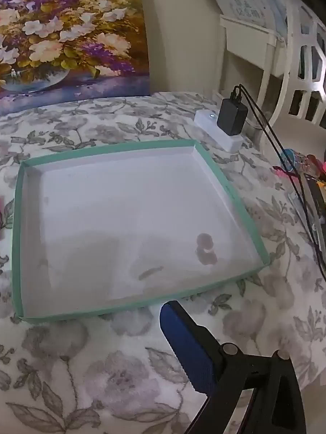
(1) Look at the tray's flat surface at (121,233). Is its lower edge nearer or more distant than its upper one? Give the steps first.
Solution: Normal (right, down, forward): x=0.21, y=-0.59, z=-0.78
Result: Nearer
